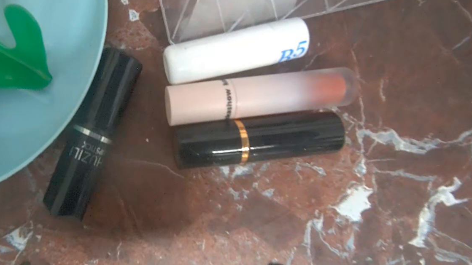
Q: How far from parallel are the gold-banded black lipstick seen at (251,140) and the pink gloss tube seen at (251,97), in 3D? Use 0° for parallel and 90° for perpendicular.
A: 2°
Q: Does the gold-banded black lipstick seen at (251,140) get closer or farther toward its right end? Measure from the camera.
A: farther
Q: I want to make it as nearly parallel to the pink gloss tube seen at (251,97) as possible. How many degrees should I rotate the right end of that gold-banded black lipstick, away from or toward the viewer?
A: turn it 2° away from the viewer
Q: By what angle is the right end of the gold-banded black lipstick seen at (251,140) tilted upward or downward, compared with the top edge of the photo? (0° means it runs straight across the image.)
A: 7° up
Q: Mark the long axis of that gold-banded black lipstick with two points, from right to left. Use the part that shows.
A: (344,128) and (174,150)
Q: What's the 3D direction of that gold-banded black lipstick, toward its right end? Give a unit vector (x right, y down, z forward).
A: x=0.93, y=-0.12, z=0.35
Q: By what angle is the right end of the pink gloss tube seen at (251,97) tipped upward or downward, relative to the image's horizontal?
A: 7° up
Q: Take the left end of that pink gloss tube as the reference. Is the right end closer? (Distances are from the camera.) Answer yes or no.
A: no
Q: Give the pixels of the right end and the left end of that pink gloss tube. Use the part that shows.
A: (358,84) and (165,108)
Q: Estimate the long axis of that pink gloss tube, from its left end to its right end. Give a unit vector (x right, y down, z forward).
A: x=0.92, y=-0.13, z=0.38
